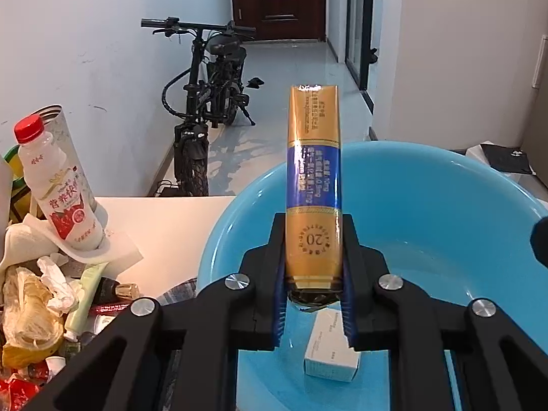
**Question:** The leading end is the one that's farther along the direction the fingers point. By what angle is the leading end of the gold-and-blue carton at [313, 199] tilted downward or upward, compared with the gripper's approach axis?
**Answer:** 42 deg upward.

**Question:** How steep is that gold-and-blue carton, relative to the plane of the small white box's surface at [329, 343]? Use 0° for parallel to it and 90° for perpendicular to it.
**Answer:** 23 deg.

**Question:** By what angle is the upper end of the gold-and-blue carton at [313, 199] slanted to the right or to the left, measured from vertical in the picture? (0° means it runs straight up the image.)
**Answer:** 1 deg to the right.

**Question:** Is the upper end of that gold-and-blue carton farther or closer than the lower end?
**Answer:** Farther.

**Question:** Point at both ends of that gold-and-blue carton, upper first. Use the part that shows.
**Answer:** [314, 85] and [312, 312]

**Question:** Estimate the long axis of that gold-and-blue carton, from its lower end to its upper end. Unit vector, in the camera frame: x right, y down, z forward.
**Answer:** (0.07, -0.93, 0.36)

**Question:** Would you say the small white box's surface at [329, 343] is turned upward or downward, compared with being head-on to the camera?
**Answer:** Upward.

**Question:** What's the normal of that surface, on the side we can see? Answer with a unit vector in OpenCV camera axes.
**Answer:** (-0.07, -0.70, -0.71)

